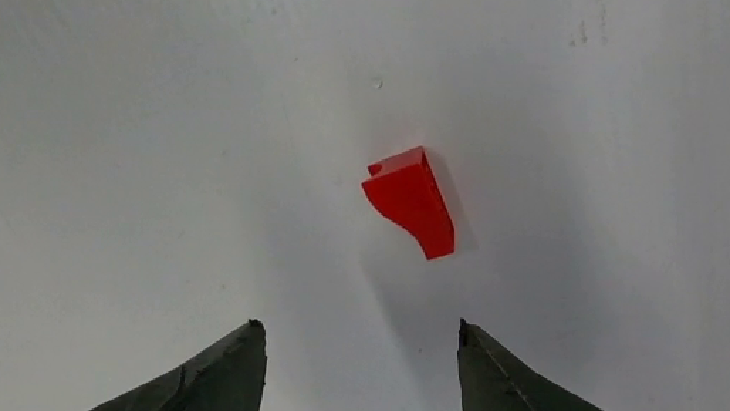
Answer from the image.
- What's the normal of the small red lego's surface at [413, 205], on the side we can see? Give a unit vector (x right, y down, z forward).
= (0.00, 0.37, -0.93)
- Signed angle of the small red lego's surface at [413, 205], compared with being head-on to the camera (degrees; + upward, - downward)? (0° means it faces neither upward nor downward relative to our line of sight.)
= -22
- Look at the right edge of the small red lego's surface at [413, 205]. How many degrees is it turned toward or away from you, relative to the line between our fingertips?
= 2 deg away
